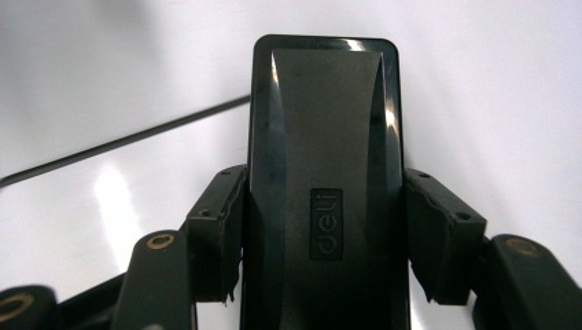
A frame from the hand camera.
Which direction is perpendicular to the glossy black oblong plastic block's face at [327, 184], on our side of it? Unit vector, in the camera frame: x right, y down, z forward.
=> x=-0.01, y=-0.23, z=-0.97
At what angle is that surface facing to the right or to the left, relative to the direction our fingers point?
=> 1 degree left.
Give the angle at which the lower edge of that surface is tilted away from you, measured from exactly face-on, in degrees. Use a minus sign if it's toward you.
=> -10
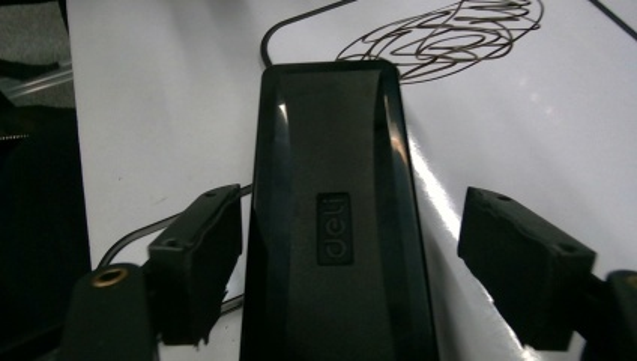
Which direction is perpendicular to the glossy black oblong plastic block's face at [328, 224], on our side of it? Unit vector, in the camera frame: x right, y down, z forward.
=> x=-0.05, y=-0.41, z=-0.91
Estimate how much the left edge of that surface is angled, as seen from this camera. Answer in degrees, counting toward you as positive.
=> -2
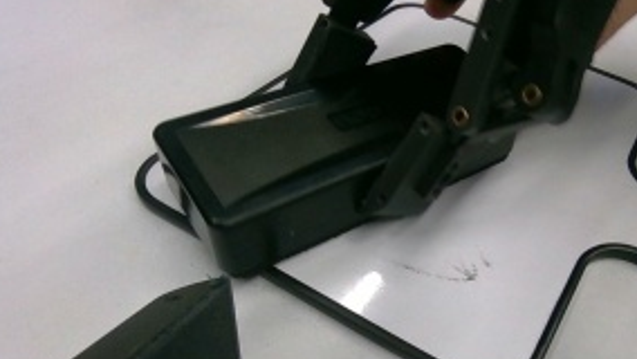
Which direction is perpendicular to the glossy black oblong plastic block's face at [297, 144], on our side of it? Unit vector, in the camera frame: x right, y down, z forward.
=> x=0.00, y=-0.64, z=-0.77
